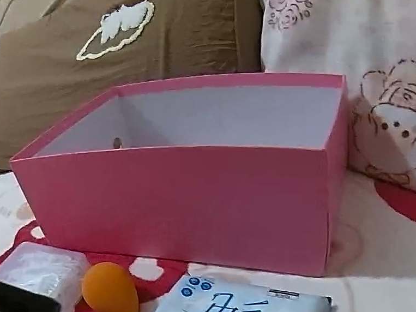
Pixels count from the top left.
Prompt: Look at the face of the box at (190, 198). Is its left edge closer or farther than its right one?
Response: Farther.

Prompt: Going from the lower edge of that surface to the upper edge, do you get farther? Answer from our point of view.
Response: No.

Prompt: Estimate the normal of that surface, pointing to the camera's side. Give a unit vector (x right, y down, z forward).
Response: [-0.34, 0.42, -0.84]

